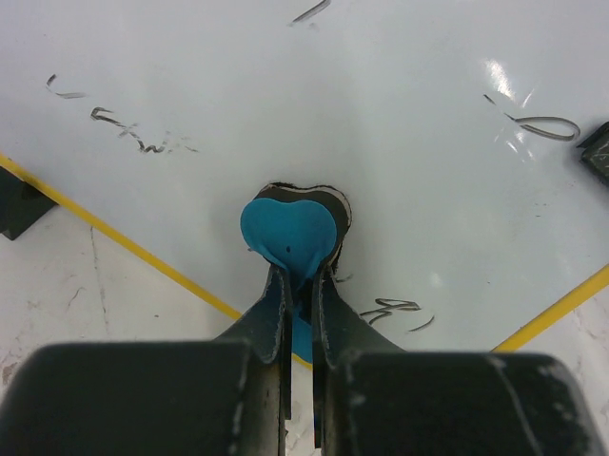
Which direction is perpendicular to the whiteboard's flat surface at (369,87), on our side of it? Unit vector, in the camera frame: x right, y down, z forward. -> x=-0.25, y=0.29, z=-0.92
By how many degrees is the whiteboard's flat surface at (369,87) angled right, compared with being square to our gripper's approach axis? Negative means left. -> -16
